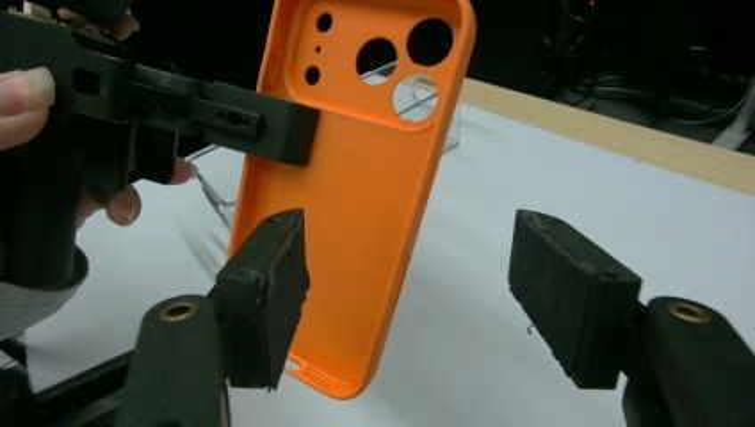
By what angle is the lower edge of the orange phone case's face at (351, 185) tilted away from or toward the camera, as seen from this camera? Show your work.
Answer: Normal (right, down, forward): x=-0.39, y=0.08, z=-0.92
Result: away by 1 deg
